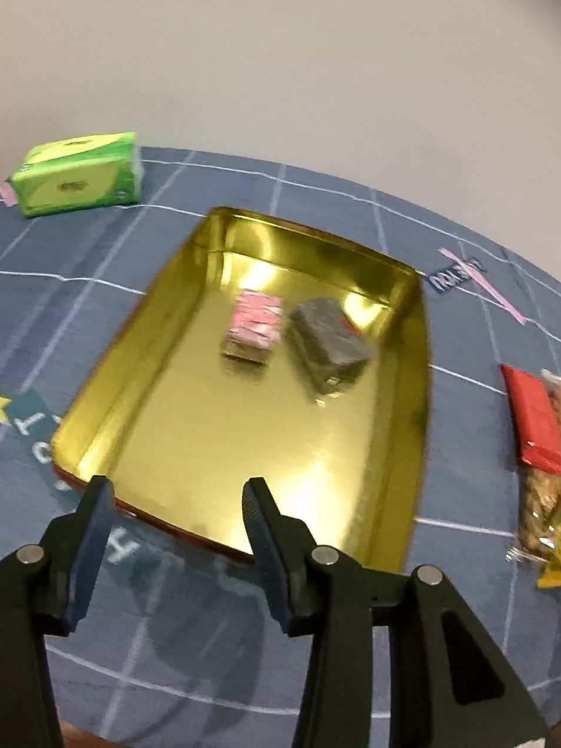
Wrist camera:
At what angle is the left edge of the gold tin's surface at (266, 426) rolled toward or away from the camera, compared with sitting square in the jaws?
2 degrees away.
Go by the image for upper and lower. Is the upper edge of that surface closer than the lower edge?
Nope.
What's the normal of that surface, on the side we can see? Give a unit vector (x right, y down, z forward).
[0.22, -0.54, -0.81]
